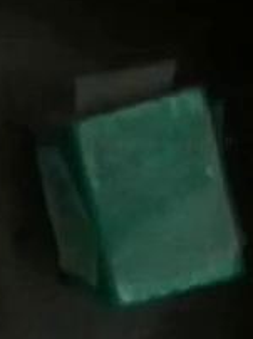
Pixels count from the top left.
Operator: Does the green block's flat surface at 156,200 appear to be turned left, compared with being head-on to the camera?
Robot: Nope.
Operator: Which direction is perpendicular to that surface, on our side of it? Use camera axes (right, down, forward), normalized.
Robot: (0.26, -0.02, -0.96)
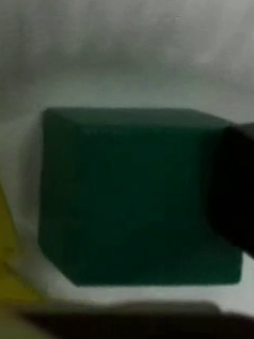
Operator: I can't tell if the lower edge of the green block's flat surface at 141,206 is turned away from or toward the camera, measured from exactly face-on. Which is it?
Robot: Away.
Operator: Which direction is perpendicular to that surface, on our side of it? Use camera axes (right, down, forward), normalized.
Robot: (0.36, 0.22, -0.91)
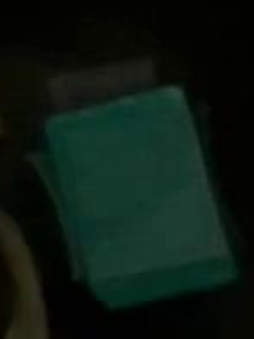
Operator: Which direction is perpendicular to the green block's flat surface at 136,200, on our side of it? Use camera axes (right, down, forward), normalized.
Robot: (0.03, -0.11, -0.99)
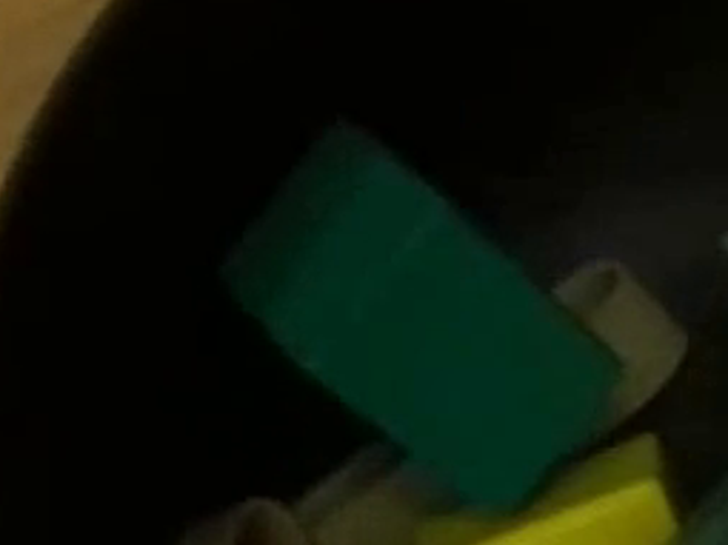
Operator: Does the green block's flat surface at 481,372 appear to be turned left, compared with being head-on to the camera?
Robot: Nope.
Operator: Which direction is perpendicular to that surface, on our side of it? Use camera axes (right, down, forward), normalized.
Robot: (0.25, 0.28, -0.93)
